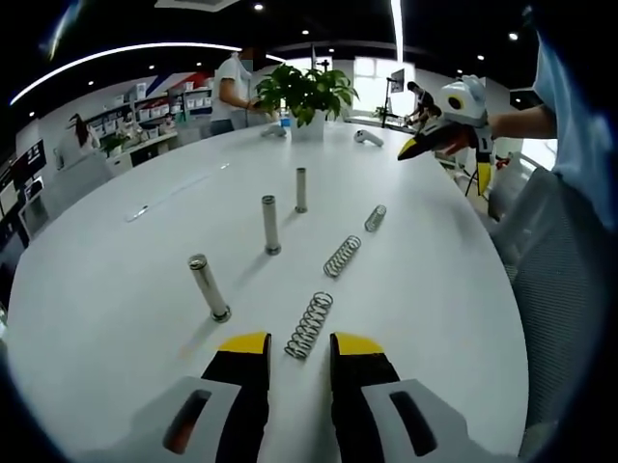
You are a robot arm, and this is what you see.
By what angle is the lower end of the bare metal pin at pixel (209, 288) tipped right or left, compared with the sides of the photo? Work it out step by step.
Ends: lower (225, 321); upper (194, 255)
Result: Right by 25 degrees
